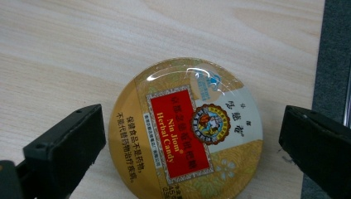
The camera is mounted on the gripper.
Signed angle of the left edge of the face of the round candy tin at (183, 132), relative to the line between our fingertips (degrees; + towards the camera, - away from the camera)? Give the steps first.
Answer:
Normal (right, down, forward): x=0.02, y=-0.16, z=-0.99
Line between the fingertips: x=1.00, y=0.01, z=0.01
Result: 0
